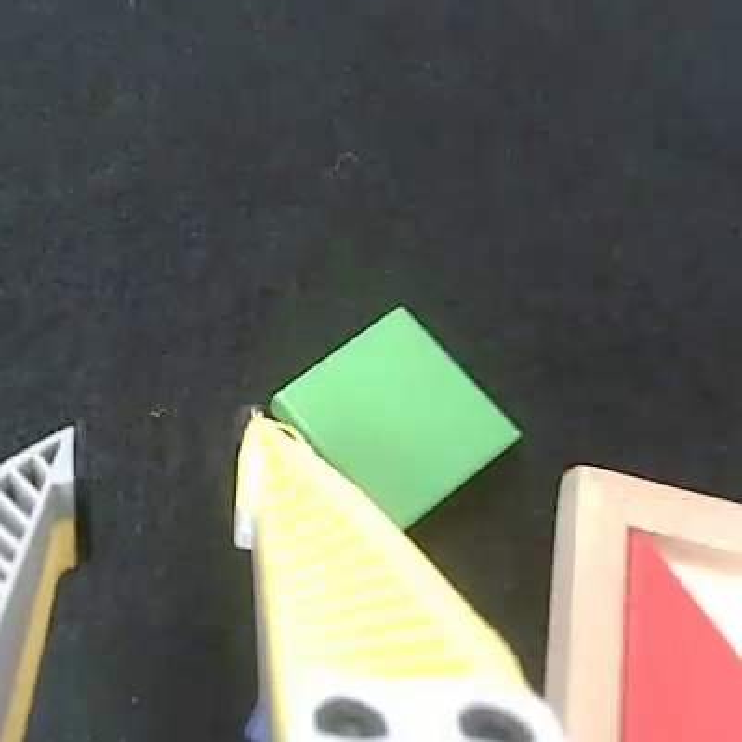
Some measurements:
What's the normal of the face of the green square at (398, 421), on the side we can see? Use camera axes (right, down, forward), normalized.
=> x=0.24, y=-0.34, z=-0.91
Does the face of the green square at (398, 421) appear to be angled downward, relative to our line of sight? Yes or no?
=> no
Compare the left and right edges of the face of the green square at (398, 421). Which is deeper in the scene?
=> the right edge
